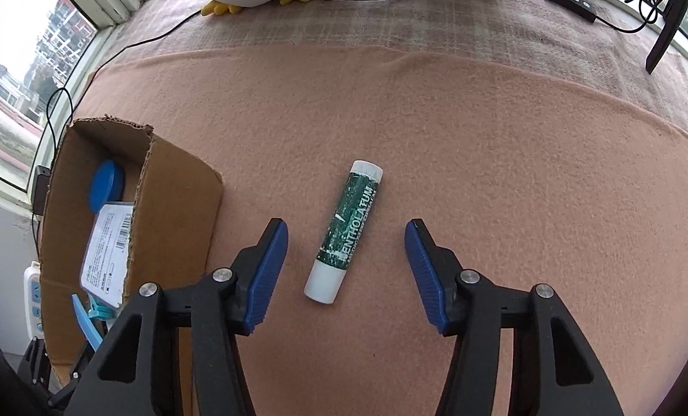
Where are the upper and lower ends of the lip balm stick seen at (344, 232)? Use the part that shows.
(370, 162) and (317, 301)
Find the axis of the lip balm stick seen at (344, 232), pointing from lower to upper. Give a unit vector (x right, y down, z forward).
x=0.35, y=-0.93, z=0.11
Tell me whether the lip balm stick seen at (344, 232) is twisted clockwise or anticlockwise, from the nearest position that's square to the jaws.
clockwise
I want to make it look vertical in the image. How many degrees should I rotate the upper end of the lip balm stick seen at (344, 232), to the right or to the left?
turn it 21 degrees to the left
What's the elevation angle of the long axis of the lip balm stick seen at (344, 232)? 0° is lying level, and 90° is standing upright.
0 degrees
